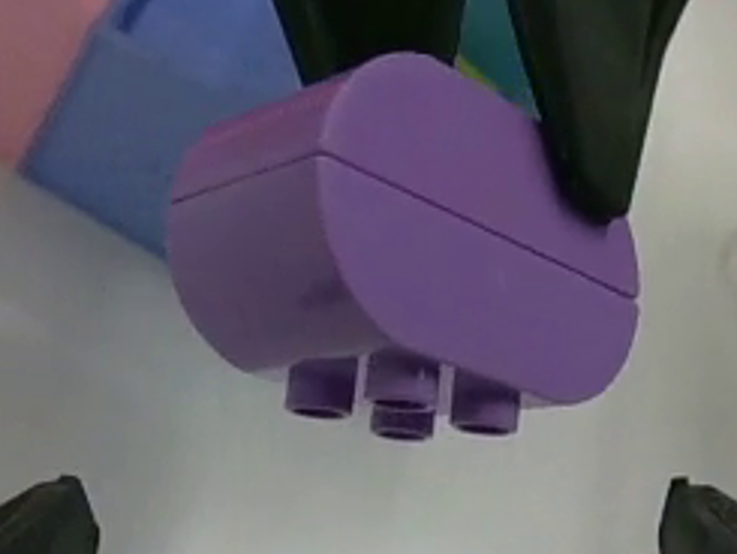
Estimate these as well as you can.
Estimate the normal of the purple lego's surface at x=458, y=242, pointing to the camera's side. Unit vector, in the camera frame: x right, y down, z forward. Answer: (0.66, -0.16, -0.74)
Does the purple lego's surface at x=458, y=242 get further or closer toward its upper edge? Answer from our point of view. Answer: Further.
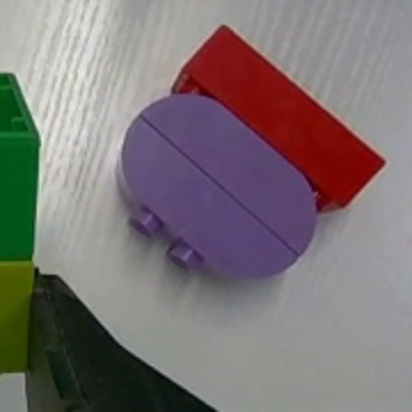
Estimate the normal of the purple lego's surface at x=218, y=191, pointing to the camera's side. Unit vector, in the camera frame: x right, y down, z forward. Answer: (0.14, -0.08, -0.99)
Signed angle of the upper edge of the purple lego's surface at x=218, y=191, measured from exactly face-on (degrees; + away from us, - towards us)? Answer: 5
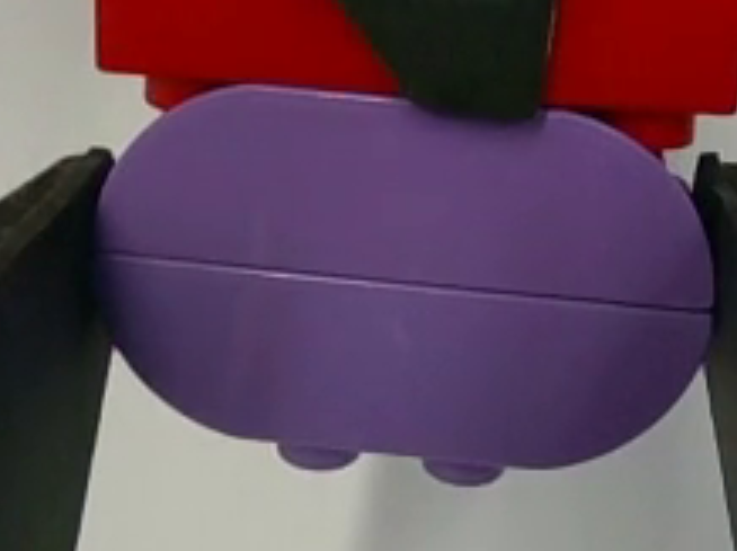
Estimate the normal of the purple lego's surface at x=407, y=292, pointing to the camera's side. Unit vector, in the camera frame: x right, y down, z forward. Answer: (-0.12, 0.38, -0.92)
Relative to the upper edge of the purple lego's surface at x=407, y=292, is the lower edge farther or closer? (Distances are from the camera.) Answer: Farther.
